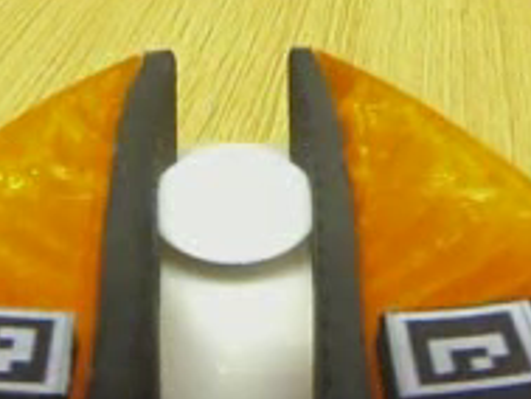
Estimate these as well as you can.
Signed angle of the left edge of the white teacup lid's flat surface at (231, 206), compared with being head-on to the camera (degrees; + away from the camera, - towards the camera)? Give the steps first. Normal (right, down, forward): (-0.03, -0.59, -0.80)
Result: 4
